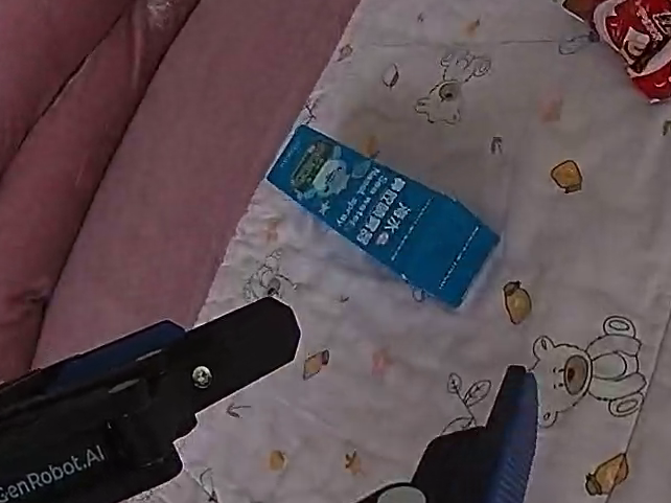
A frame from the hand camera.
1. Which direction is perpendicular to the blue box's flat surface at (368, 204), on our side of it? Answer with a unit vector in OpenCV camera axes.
[-0.69, -0.41, -0.60]
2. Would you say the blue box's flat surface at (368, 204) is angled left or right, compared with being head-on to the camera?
left
